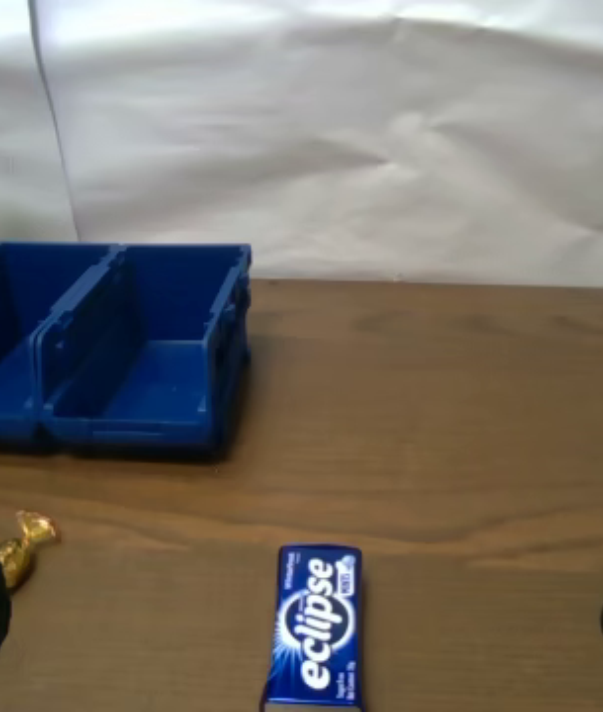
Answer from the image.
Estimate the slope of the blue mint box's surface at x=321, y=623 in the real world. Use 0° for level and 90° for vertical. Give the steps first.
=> Normal (right, down, forward): [0.00, -0.86, -0.50]
Up: [-0.01, -0.87, -0.49]
Result: 1 degree
